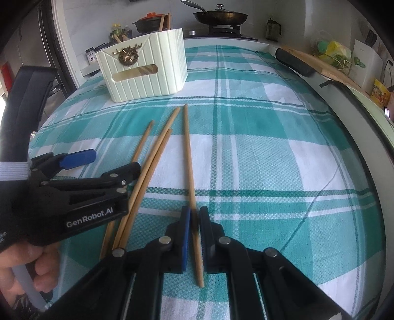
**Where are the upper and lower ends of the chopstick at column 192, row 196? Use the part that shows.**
column 184, row 104 and column 201, row 287

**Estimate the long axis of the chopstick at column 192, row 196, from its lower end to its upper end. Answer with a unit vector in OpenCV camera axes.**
(-0.10, -0.77, 0.63)

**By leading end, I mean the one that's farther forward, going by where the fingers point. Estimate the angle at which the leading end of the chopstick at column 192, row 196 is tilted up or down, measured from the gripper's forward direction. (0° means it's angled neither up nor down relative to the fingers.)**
Up by 40 deg

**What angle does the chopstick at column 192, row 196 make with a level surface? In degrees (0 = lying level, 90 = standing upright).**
1 deg

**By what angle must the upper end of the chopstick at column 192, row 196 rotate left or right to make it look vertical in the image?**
Turn it right by 5 deg

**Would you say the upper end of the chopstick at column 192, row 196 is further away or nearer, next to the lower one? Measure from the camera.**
Further away

